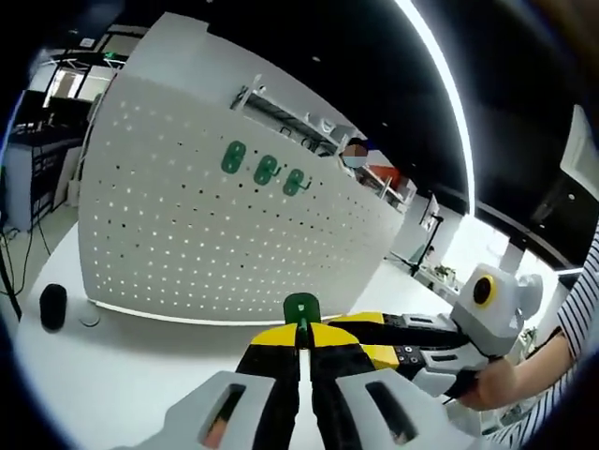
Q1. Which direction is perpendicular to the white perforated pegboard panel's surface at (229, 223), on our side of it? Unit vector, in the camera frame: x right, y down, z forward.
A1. (0.48, 0.40, -0.78)

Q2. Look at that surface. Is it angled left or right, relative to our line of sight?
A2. right

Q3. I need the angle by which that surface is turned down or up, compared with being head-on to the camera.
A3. 24 degrees down

